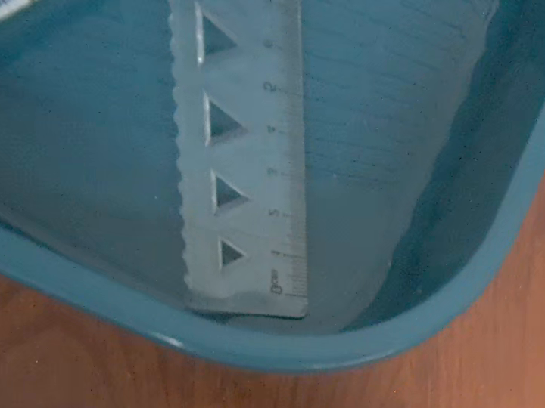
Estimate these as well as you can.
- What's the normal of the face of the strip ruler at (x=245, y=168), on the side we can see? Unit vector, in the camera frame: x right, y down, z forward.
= (0.05, -0.40, -0.91)
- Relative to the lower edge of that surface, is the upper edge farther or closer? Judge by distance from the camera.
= farther
